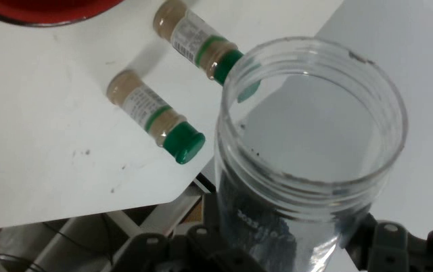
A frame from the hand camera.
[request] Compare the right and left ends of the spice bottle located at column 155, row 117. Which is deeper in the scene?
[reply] left
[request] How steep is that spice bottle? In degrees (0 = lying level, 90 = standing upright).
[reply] 89 deg
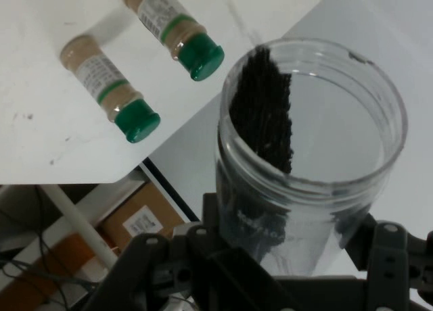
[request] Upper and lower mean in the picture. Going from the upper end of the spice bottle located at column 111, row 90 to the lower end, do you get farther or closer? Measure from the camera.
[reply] closer
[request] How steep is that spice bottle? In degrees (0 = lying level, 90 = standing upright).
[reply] 88 deg
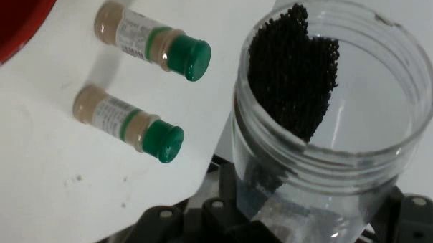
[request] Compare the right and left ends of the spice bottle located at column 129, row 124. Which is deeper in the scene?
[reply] left
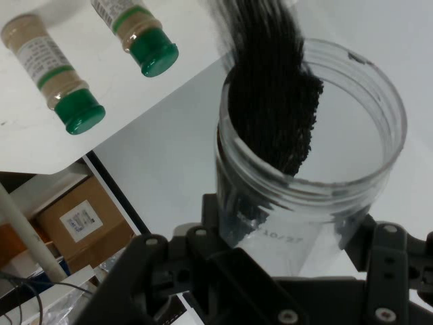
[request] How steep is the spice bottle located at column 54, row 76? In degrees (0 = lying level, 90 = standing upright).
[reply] 88 deg
